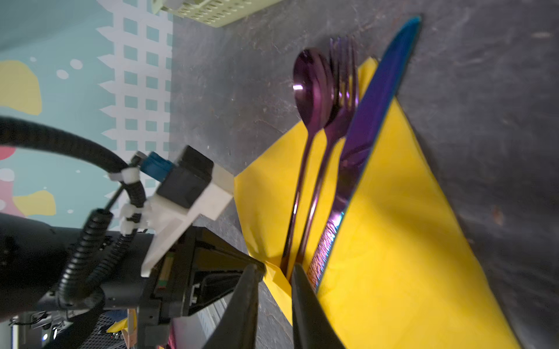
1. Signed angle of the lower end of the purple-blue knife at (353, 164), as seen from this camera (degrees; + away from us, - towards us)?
16
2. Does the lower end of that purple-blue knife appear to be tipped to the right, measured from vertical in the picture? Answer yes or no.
no
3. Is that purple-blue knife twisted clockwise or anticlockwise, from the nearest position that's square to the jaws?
clockwise
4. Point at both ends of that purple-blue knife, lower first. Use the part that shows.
(310, 288) and (405, 15)
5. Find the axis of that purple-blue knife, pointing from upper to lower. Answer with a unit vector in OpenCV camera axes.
(-0.23, 0.91, 0.34)
